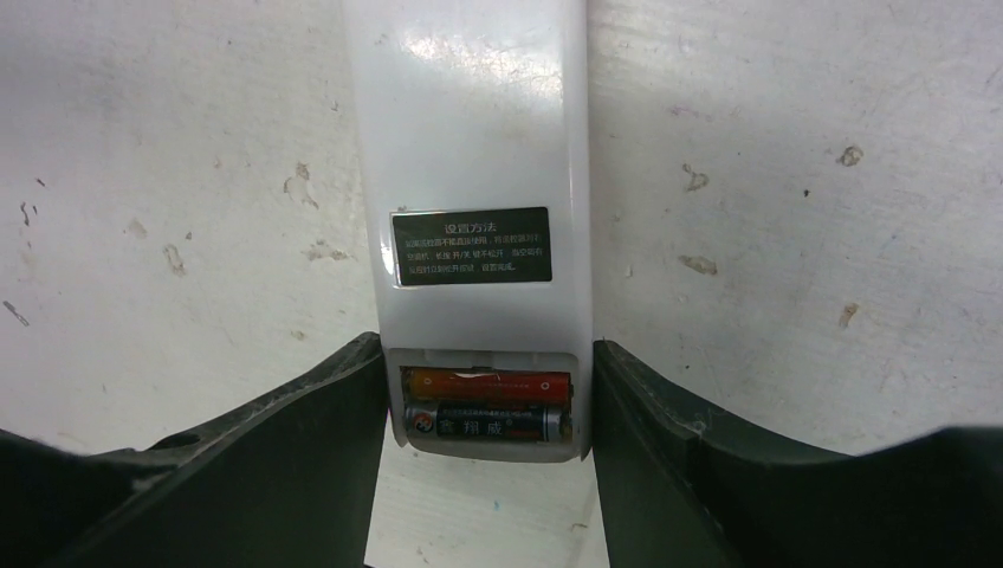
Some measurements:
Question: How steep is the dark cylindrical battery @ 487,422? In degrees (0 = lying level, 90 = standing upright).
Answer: 4 degrees

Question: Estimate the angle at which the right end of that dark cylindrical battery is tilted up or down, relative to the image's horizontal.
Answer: down by 2 degrees

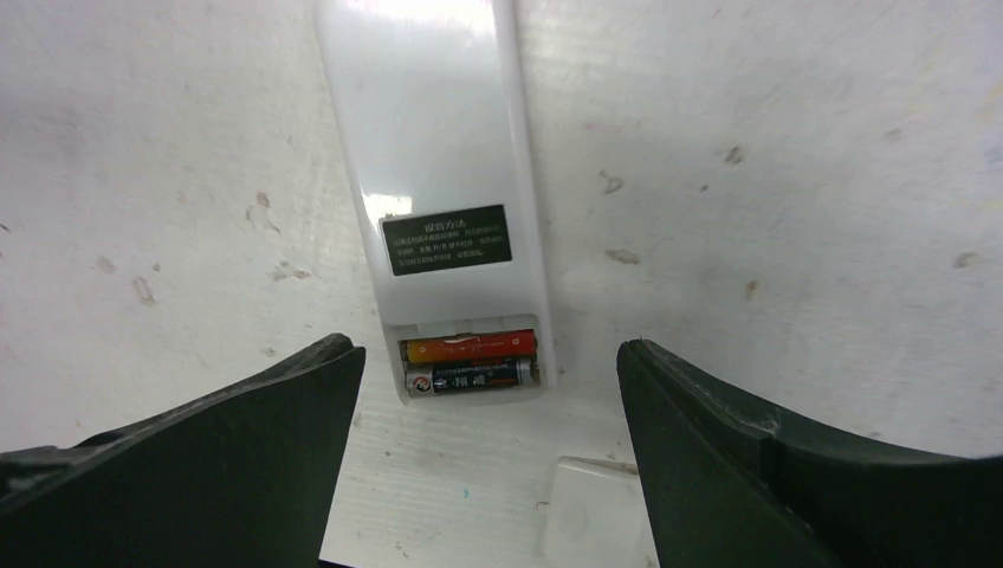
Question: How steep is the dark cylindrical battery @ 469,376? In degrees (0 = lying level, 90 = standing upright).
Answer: 3 degrees

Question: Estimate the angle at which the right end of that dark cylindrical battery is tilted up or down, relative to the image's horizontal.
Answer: up by 6 degrees

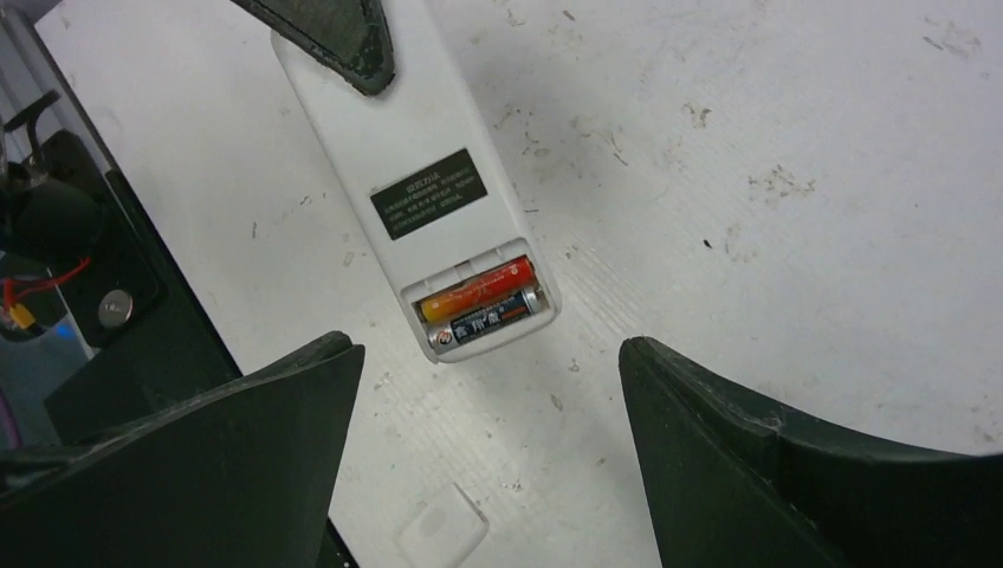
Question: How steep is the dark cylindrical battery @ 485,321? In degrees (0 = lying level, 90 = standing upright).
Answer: 2 degrees

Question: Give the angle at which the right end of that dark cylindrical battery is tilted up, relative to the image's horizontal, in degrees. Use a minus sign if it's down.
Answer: 24

